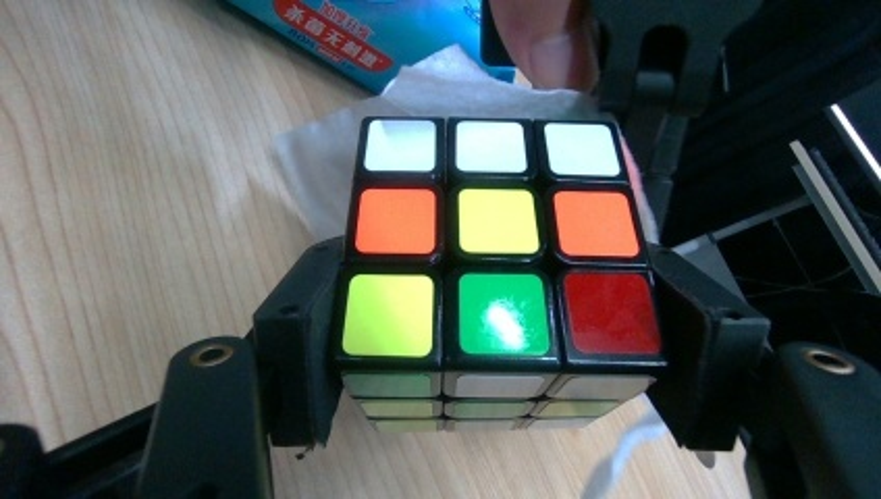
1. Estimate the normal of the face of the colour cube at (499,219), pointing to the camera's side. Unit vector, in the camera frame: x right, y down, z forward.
(-0.03, -0.41, -0.91)
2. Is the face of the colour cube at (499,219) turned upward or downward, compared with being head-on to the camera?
Up
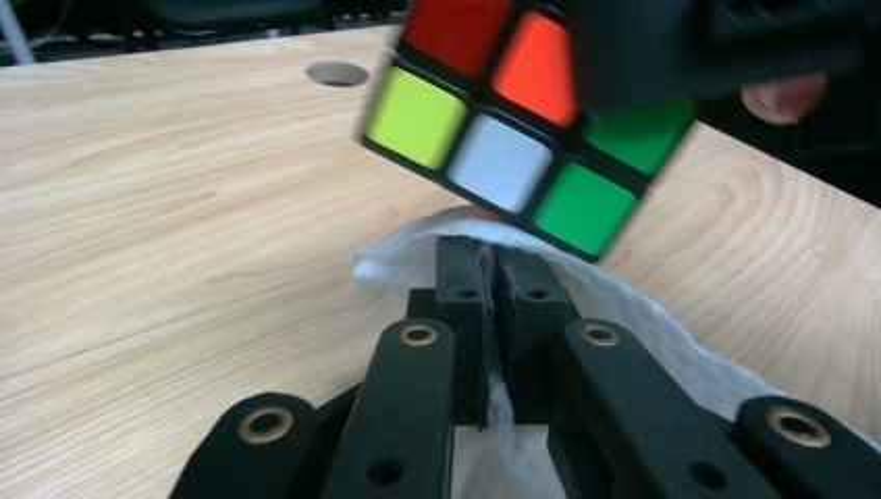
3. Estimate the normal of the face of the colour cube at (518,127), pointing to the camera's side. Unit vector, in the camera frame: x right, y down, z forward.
(-0.16, 0.40, -0.90)
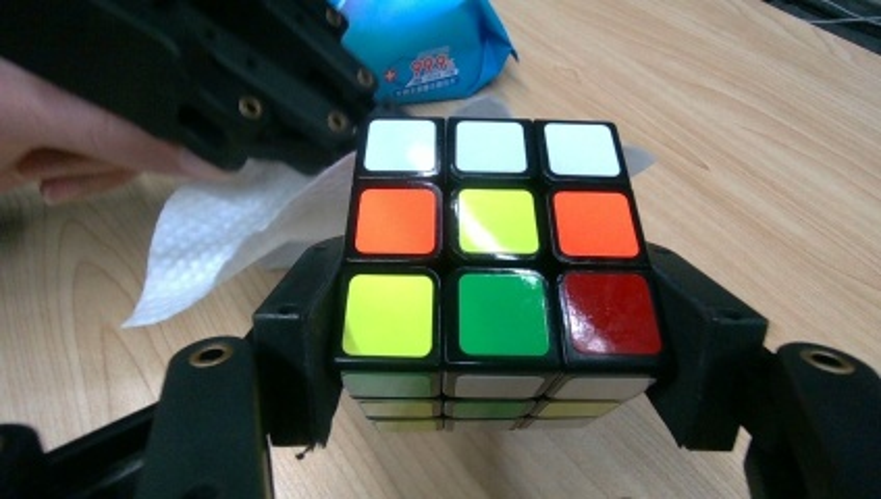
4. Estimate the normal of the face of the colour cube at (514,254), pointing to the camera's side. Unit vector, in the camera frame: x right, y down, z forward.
(0.12, -0.36, -0.93)
